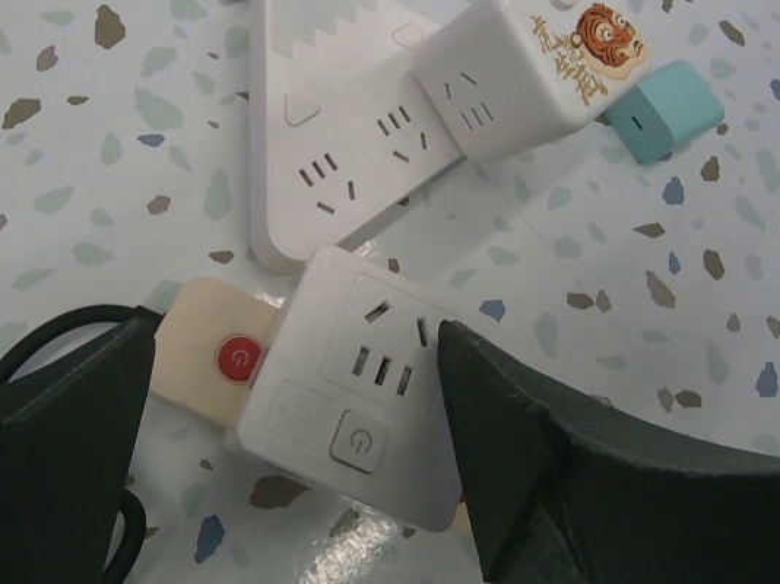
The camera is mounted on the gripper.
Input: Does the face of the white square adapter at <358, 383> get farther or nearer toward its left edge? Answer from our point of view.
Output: nearer
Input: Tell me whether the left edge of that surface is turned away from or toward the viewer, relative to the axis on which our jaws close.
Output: toward the viewer
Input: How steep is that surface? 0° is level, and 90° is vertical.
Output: 1°
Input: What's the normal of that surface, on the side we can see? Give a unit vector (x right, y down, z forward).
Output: x=0.30, y=-0.26, z=-0.92
